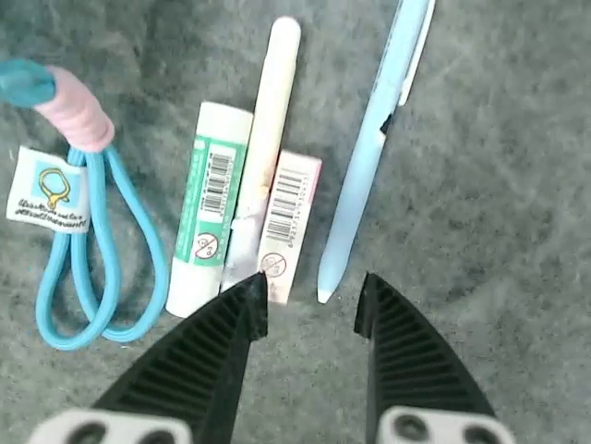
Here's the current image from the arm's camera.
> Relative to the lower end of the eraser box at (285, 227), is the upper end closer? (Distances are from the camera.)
Yes
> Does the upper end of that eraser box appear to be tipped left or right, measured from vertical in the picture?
Right
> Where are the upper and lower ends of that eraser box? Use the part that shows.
(299, 153) and (271, 302)
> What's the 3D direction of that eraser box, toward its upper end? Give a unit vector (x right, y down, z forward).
x=0.19, y=-0.97, z=-0.17
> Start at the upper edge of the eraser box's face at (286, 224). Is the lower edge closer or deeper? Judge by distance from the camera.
Deeper
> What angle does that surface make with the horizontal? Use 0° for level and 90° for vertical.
1 degree
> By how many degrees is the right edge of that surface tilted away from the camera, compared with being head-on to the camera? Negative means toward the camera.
0
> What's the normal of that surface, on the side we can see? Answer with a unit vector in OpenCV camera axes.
x=0.03, y=0.17, z=-0.98
